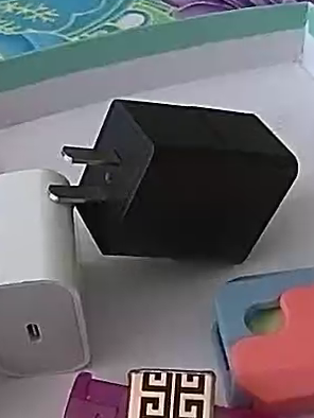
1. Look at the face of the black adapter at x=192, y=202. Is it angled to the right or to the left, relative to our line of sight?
to the right
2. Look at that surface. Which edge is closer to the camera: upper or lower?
the upper edge
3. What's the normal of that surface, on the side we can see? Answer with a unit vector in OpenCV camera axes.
(0.36, 0.63, -0.69)
